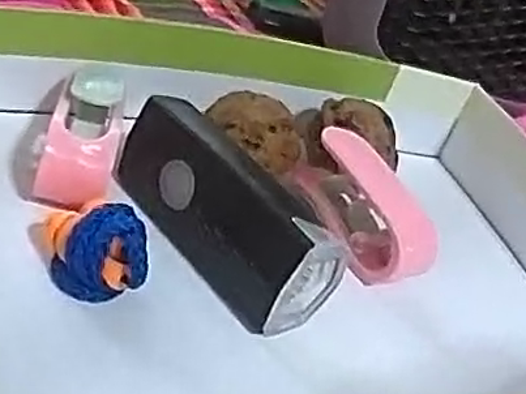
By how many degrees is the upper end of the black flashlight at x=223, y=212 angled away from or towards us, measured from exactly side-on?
Away from us by 31°.
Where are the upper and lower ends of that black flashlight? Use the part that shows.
x=131, y=111 and x=311, y=317
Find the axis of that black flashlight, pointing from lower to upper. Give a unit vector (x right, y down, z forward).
x=-0.59, y=-0.65, z=0.49
